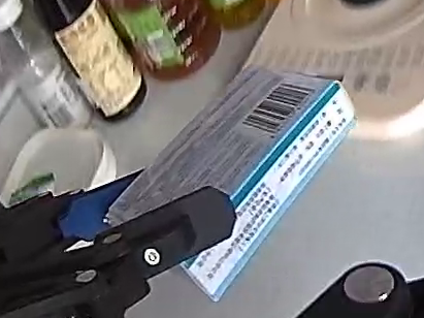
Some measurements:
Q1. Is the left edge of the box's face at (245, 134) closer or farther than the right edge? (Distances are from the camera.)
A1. farther

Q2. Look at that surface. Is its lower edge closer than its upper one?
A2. yes

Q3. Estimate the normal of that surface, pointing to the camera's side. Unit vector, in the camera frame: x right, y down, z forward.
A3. [-0.48, -0.72, -0.49]

